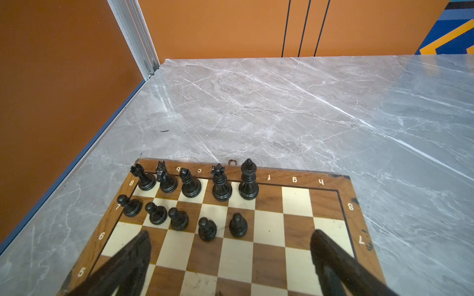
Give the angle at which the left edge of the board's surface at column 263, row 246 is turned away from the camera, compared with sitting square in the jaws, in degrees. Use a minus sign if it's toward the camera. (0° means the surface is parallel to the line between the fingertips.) 5
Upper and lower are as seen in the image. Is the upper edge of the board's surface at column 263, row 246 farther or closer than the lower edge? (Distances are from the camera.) Farther
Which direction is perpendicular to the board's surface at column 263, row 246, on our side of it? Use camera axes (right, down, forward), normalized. (-0.06, -0.63, -0.77)
